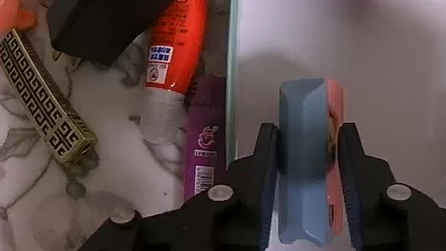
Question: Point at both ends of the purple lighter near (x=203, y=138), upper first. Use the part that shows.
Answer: (x=211, y=75) and (x=198, y=202)

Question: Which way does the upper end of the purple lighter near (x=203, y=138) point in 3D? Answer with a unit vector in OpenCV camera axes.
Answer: [0.11, -0.99, 0.07]

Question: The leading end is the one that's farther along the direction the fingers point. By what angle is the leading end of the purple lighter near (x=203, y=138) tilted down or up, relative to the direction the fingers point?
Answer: up by 56 degrees

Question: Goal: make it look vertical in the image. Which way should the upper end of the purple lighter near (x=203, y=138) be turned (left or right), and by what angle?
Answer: turn it left by 5 degrees

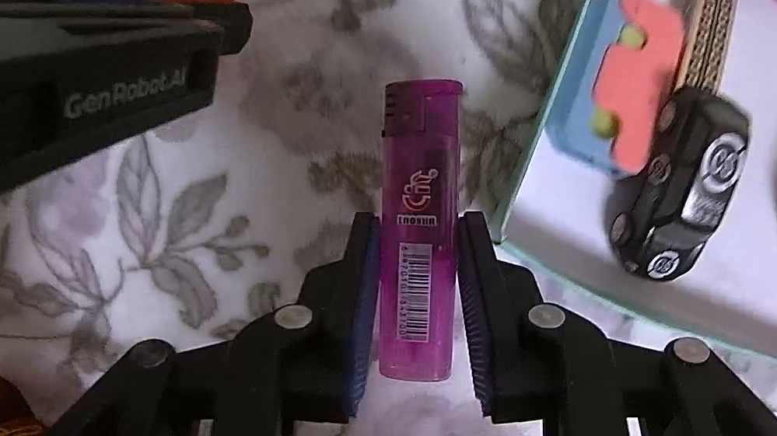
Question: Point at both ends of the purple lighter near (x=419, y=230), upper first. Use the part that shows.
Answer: (x=421, y=79) and (x=416, y=380)

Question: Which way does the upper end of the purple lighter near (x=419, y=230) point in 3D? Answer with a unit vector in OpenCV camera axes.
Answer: [0.02, -1.00, -0.06]

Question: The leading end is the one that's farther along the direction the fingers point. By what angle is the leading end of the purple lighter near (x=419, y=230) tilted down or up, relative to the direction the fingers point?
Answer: up by 65 degrees

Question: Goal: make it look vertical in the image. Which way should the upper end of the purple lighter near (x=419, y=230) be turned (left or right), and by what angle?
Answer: turn it left by 1 degree

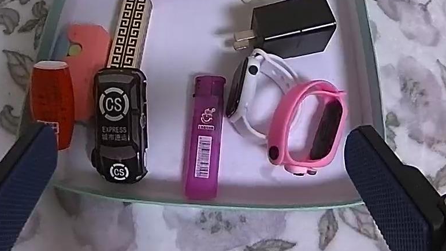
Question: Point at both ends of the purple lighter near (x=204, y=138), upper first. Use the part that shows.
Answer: (x=210, y=74) and (x=198, y=201)

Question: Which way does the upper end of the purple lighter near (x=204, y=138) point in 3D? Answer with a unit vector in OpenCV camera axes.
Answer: [0.07, -0.97, 0.25]

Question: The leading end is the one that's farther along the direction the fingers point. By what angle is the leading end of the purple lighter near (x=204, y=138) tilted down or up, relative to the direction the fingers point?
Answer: up by 45 degrees

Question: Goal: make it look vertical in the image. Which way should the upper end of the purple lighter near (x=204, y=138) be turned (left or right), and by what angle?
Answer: turn it left by 5 degrees

